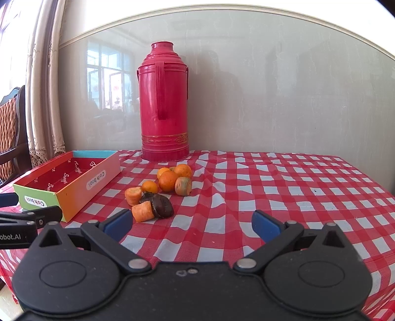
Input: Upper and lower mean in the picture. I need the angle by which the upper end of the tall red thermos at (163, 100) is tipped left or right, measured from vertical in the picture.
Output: 2 deg left.
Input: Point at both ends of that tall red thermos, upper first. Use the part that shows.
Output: (162, 41) and (166, 161)
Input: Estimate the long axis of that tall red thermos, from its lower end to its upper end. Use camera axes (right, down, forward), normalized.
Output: x=0.00, y=-0.94, z=-0.35
